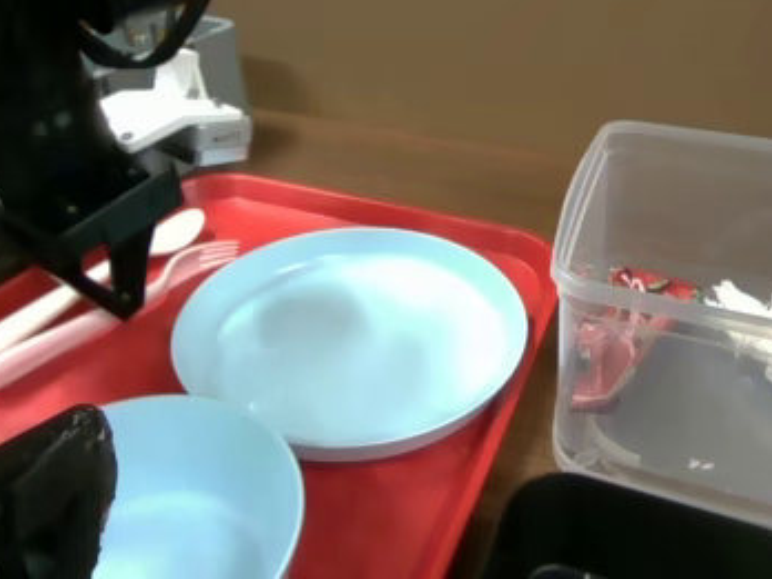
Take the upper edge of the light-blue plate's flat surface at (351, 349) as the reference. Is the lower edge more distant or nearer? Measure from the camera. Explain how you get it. Normal (right, down, forward): [-0.03, -0.81, -0.59]
Result: nearer
